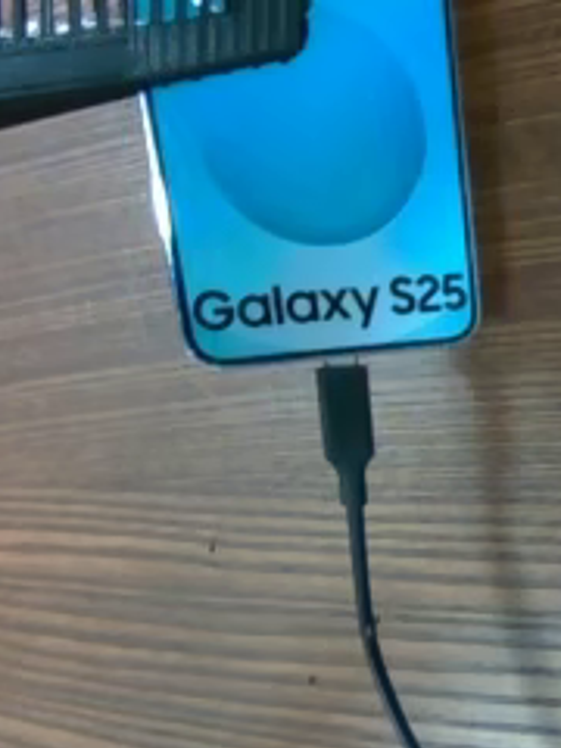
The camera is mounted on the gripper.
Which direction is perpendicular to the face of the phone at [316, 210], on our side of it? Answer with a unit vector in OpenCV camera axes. (0.01, 0.03, -1.00)
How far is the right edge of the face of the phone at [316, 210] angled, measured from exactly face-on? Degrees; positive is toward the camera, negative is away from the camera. -3
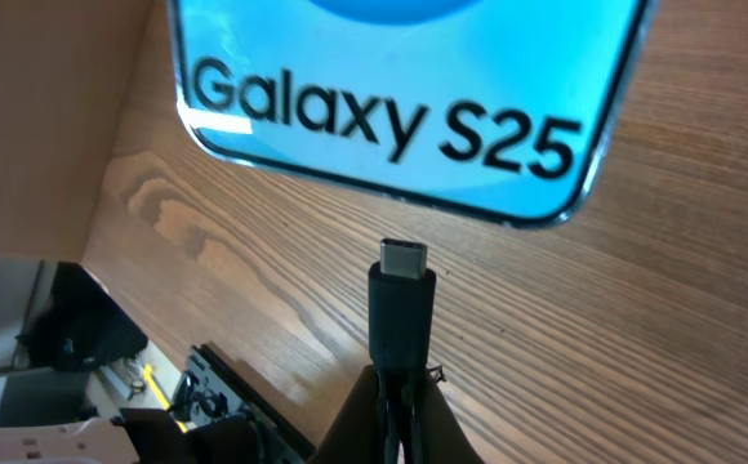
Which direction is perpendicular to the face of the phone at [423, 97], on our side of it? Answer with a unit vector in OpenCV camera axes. (-0.34, 0.33, -0.88)
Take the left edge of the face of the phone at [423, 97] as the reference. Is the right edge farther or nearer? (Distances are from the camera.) nearer
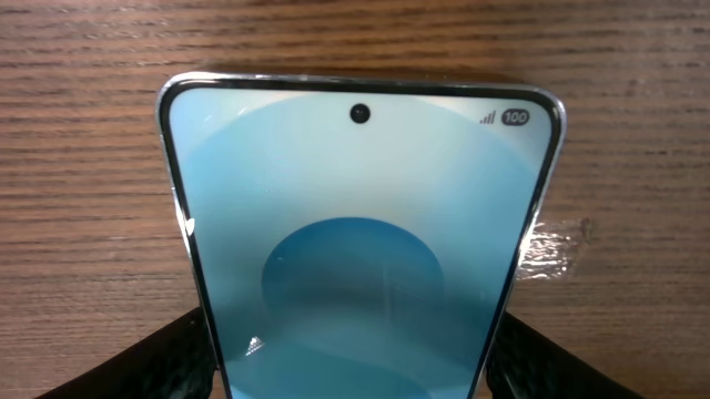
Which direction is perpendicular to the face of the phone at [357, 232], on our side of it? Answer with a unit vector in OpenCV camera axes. (0.00, 0.46, -0.89)
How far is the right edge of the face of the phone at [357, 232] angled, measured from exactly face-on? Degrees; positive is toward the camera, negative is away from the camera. 0
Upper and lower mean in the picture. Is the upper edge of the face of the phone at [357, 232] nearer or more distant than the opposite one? nearer
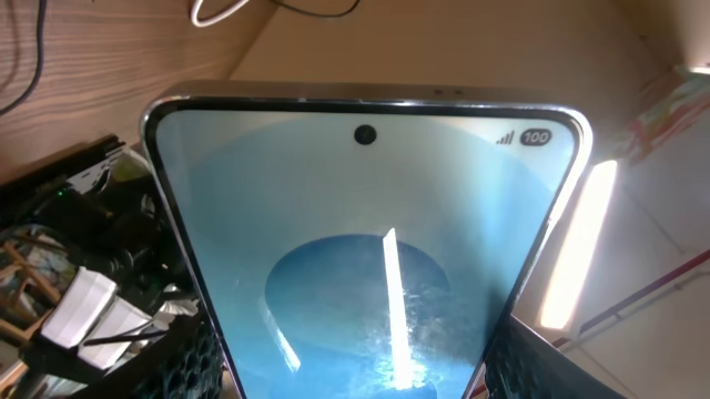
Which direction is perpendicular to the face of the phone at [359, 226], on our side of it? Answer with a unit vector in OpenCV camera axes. (-0.01, 0.55, -0.83)
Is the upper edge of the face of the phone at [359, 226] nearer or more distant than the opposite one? nearer
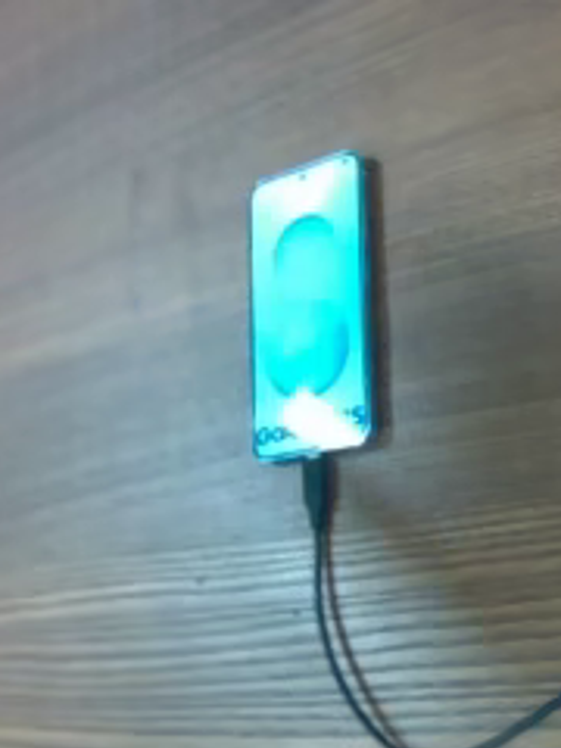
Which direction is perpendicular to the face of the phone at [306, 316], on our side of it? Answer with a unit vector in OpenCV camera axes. (-0.63, -0.25, -0.73)
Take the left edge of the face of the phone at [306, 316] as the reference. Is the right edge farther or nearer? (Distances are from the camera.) nearer
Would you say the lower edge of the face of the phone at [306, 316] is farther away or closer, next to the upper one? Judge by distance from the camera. closer
